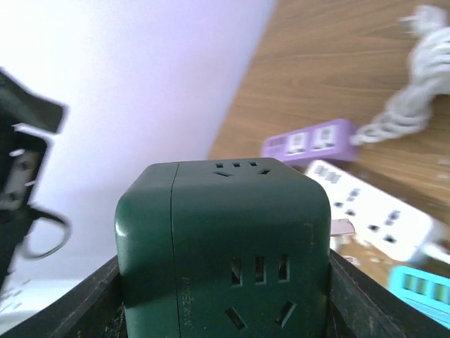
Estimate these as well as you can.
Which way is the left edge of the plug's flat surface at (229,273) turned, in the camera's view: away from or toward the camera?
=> Toward.
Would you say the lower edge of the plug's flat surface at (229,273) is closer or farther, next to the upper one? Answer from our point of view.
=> Farther.
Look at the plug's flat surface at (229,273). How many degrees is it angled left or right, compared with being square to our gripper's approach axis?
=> Right by 7°.
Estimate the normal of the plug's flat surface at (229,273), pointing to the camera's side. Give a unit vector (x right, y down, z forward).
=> x=0.11, y=0.12, z=-0.99
